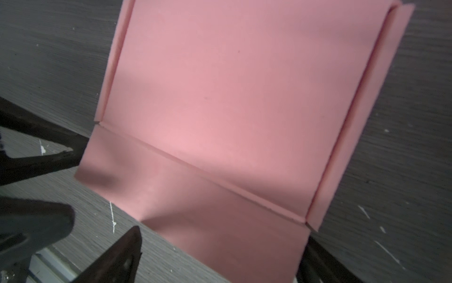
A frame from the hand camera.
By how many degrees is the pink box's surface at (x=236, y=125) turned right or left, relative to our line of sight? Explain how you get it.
Normal (right, down, forward): [-0.21, -0.05, -0.98]
Result: left by 9°
